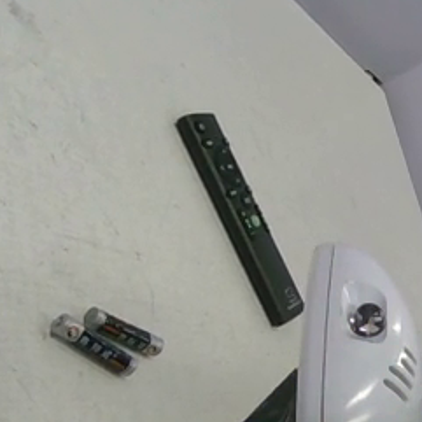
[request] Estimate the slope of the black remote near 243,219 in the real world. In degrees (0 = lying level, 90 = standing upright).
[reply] 0°
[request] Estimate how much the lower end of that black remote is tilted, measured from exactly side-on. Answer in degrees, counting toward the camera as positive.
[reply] 2
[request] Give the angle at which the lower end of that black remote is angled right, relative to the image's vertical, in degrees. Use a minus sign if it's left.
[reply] 26
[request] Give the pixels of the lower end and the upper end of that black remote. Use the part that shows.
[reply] 292,319 and 192,113
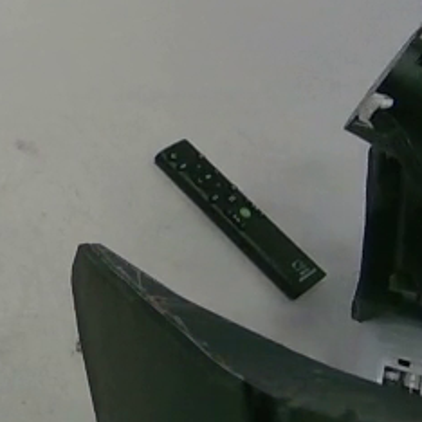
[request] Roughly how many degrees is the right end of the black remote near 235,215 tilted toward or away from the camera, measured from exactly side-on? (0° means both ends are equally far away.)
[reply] toward by 7°
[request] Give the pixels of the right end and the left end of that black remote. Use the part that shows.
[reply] 309,288 and 166,147
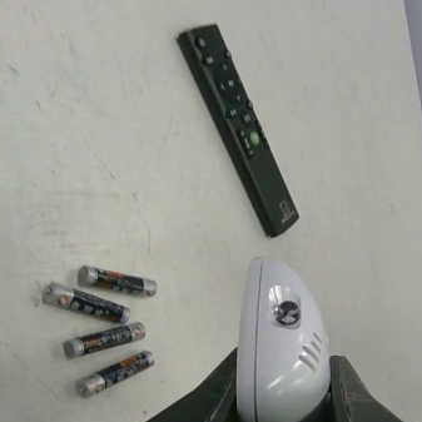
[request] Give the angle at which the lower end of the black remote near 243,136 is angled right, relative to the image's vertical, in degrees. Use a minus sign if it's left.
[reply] 23
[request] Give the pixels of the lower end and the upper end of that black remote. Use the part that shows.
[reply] 284,232 and 196,26
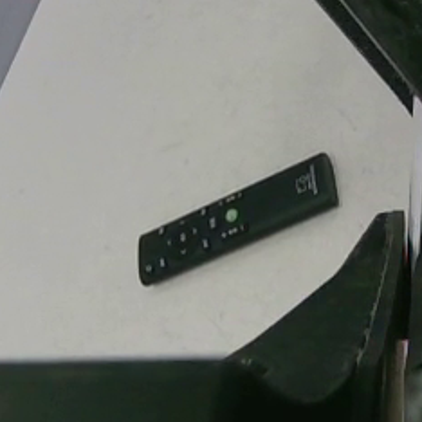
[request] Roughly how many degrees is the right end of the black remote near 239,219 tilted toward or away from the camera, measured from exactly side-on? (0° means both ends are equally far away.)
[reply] toward by 30°
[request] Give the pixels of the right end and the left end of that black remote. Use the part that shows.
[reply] 336,176 and 134,265
